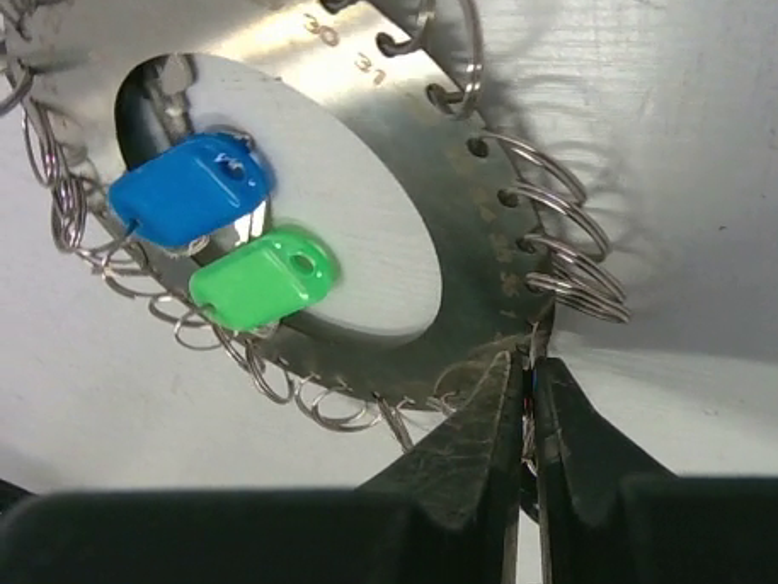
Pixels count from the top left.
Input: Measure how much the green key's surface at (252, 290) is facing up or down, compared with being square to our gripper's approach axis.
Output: 8 degrees up.
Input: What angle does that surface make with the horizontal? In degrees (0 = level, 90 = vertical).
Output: 6 degrees.
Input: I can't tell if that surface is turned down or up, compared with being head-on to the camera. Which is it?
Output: Down.
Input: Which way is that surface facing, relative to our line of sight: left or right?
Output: Left.
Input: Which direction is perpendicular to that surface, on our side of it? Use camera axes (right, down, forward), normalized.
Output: x=-0.45, y=0.64, z=-0.62
